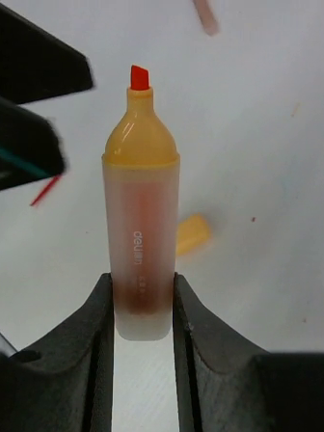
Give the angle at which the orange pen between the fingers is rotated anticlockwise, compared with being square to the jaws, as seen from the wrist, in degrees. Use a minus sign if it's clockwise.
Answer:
0
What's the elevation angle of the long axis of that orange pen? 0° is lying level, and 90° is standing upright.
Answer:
44°
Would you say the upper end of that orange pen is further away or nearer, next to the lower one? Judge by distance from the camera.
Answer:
nearer
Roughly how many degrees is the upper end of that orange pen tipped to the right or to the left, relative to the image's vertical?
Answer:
left by 1°
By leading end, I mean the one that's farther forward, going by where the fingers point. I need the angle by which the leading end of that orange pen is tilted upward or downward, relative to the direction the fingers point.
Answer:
up by 71°
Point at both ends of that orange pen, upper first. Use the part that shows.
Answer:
(x=138, y=65) and (x=145, y=340)
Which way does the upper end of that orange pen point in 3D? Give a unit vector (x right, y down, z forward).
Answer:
x=0.00, y=-0.88, z=-0.47
